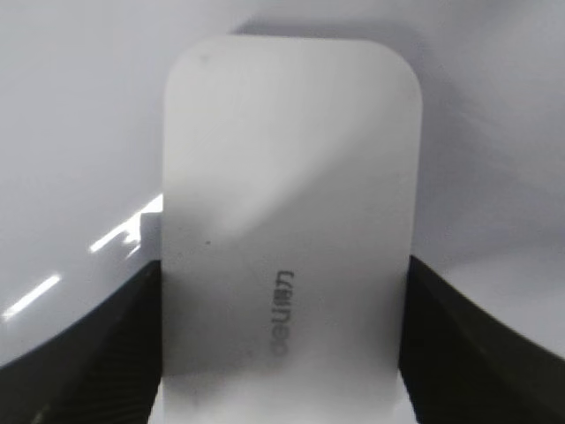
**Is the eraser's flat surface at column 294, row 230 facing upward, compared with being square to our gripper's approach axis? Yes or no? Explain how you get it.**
Normal (right, down, forward): x=0.02, y=0.13, z=-0.99
Fingers: x=-0.02, y=-0.45, z=0.89
Result: Yes.

